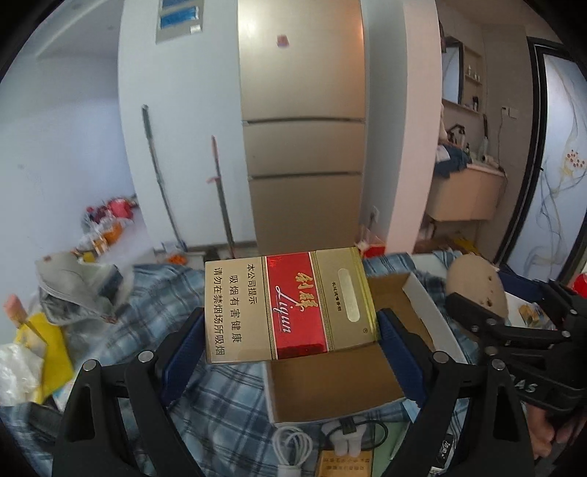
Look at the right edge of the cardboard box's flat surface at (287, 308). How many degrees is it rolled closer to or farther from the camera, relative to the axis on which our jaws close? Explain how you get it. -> Normal (right, down, forward): x=0.06, y=-0.55, z=-0.83
Line between the fingertips: x=1.00, y=0.01, z=0.01
Result: 2° farther
